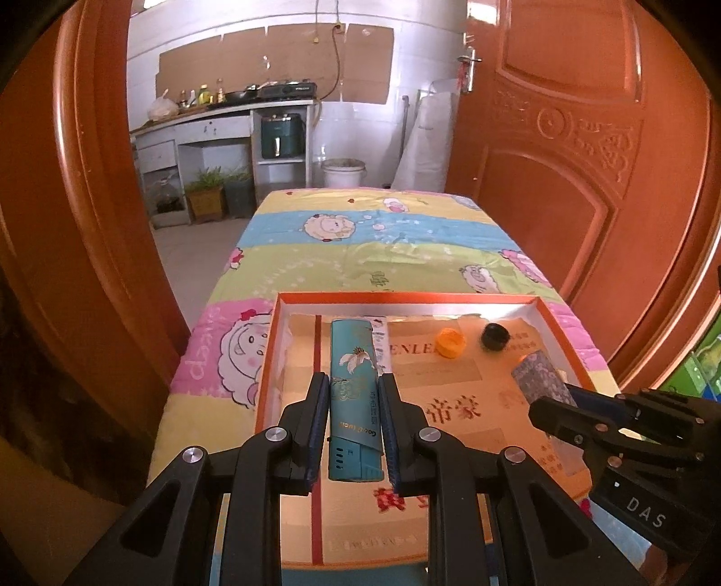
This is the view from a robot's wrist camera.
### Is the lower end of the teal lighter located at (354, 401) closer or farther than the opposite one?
closer

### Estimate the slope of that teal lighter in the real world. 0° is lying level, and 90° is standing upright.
12 degrees

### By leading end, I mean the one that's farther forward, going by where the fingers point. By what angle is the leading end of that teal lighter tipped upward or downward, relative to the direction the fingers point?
upward by 39 degrees

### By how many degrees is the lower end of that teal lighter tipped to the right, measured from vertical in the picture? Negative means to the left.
2

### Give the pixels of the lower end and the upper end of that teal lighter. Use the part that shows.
(357, 483) and (351, 318)

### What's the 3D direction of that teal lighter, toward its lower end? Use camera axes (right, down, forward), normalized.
[0.05, 0.77, -0.63]

